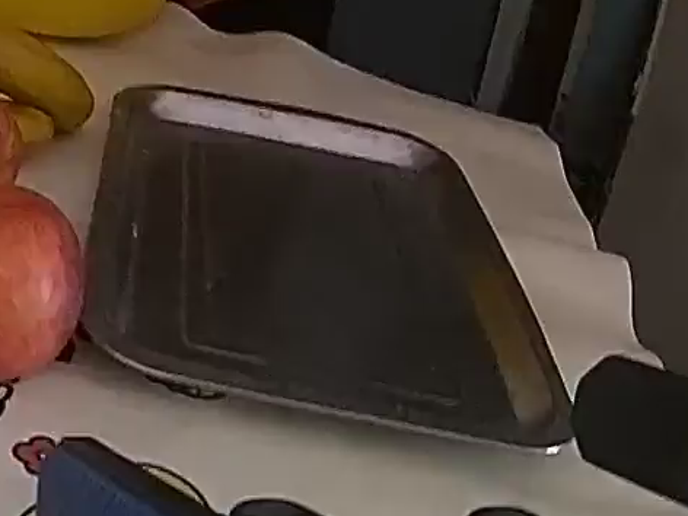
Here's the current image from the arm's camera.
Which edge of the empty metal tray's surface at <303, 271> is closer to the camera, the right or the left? the left edge
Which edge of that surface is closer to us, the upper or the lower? the lower edge
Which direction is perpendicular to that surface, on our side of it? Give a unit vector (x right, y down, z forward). [0.28, -0.86, -0.42]
